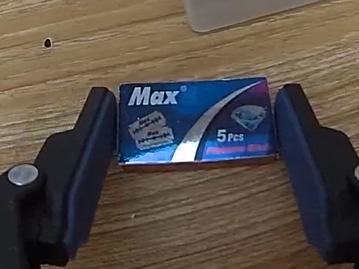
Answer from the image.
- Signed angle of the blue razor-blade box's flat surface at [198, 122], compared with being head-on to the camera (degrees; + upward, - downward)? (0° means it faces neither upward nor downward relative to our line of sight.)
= 18
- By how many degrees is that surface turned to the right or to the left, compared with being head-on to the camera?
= 0°
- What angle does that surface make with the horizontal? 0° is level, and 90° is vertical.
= 3°
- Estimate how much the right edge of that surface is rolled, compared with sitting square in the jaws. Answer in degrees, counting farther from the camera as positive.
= -1
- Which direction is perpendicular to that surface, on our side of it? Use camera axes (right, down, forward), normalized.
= x=-0.05, y=-0.28, z=-0.96
